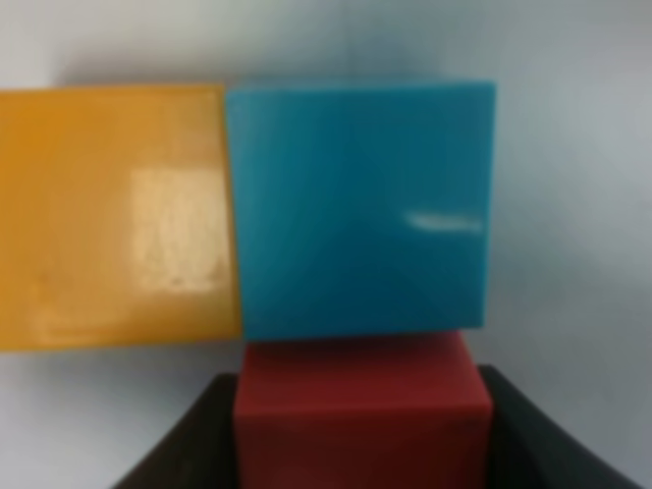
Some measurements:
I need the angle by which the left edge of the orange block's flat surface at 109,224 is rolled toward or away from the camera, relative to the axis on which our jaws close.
2° toward
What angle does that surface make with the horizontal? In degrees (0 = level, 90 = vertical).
4°
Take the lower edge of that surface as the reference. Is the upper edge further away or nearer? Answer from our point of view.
Nearer
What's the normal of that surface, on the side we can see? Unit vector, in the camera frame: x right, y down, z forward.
x=0.07, y=0.19, z=-0.98
